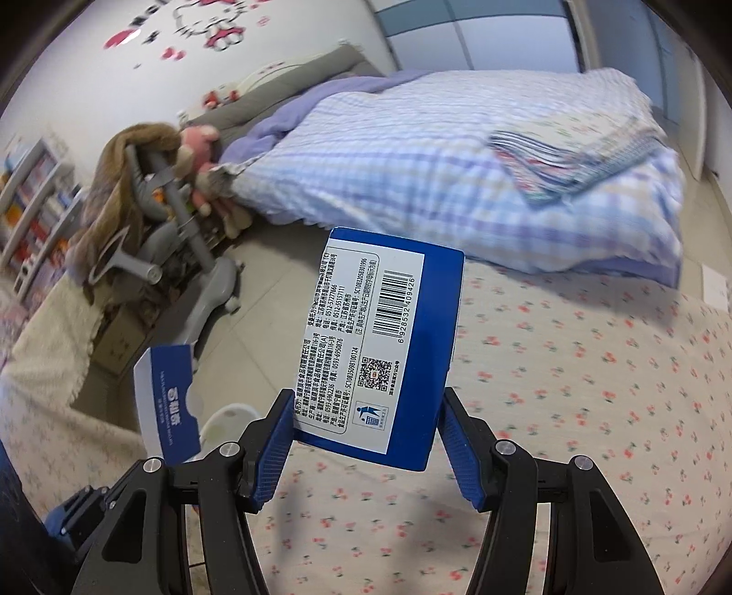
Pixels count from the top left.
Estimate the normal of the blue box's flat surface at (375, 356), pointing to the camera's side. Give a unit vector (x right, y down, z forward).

(-0.14, -0.17, -0.98)

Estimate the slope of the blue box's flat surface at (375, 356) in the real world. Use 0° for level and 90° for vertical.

33°.

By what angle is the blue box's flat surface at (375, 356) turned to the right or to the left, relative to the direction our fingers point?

Left by 8°.

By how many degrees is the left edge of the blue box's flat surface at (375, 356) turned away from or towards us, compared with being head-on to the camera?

Away by 6°.

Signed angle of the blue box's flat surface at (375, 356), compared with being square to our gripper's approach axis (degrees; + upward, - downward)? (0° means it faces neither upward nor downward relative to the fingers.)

20

